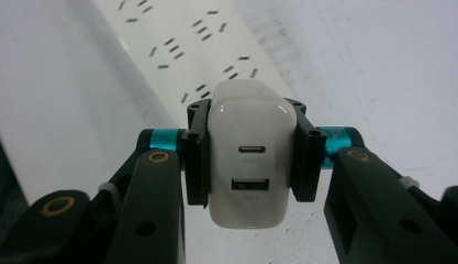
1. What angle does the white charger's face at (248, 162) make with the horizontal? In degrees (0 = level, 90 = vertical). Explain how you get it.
Normal (right, down, forward): [0.01, 0.29, -0.96]
Up: [0.05, -0.01, -1.00]
Result: 17°
